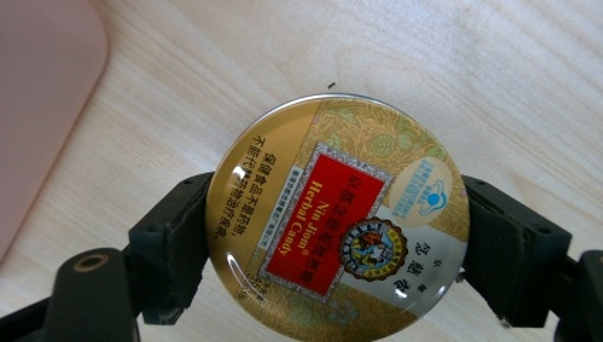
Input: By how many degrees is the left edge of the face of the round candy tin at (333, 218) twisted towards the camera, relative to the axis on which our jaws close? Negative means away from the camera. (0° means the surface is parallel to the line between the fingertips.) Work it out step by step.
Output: Normal (right, down, forward): x=-0.05, y=0.18, z=-0.98
Line between the fingertips: x=1.00, y=0.01, z=0.01
Result: -3
